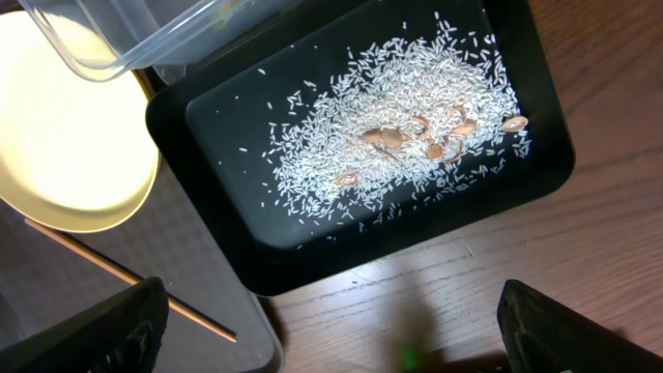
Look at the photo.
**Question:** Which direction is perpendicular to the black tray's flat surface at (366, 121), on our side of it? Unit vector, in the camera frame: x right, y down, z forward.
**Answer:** (-0.10, 0.30, -0.95)

